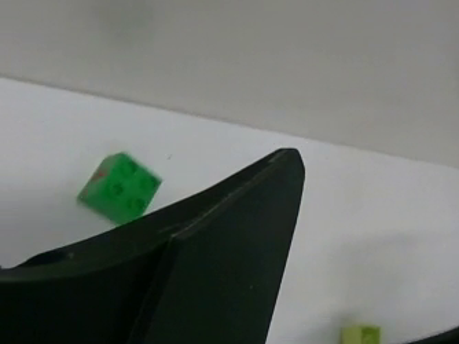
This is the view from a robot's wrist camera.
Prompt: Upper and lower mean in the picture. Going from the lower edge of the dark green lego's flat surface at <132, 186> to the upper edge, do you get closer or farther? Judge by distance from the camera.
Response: Farther

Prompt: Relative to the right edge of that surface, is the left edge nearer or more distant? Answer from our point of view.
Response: Nearer

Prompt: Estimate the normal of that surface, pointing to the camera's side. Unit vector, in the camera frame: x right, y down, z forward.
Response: [0.65, -0.20, -0.74]

